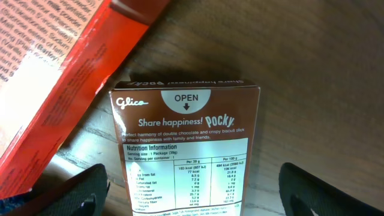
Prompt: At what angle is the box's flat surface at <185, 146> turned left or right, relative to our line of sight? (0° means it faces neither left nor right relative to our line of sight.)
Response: 6 degrees right

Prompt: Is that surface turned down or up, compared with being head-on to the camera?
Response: Down

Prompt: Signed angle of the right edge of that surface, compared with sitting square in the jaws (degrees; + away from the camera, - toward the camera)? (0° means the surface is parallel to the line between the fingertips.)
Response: 7

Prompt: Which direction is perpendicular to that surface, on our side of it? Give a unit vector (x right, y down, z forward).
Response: [0.12, 0.32, -0.94]

